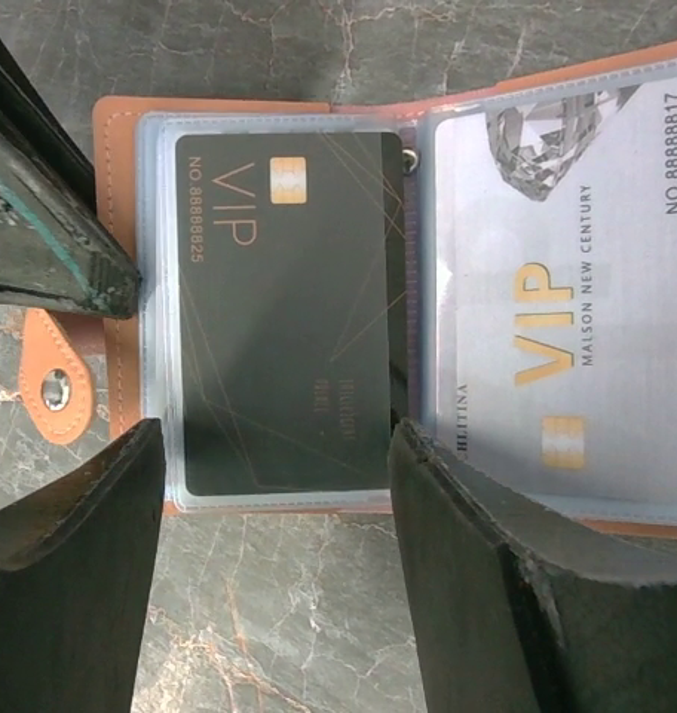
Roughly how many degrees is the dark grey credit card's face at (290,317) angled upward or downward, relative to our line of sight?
4° upward
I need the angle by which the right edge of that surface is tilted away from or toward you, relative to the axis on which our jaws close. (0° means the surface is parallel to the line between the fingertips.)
3° toward me
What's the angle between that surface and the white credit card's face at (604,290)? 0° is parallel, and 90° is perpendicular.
22°
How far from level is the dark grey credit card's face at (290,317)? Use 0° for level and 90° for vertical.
25°
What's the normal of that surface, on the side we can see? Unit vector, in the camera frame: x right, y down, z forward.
(0.02, 0.00, -1.00)
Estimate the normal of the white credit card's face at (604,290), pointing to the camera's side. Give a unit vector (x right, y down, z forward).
(-0.35, 0.00, -0.94)
